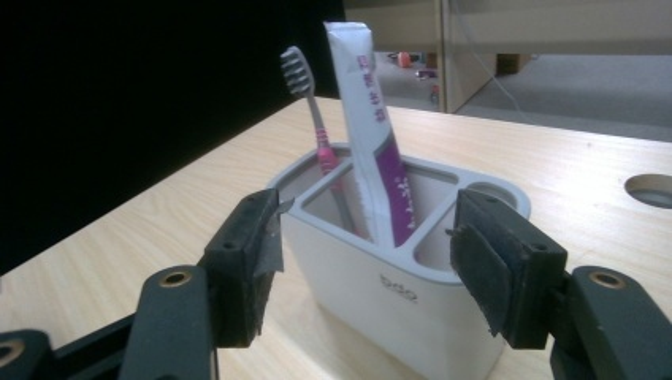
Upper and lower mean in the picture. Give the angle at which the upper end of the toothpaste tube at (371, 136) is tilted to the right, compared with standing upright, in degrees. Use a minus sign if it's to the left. -3
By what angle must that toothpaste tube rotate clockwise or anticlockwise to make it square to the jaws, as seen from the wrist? Turn it clockwise by 16 degrees.
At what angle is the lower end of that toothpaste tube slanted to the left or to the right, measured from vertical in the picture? Right by 13 degrees.
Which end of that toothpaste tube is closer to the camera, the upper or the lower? Upper.
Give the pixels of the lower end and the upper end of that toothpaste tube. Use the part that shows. (396, 246) and (343, 17)
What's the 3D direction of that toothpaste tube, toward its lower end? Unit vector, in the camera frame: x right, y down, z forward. (0.26, 0.89, 0.38)
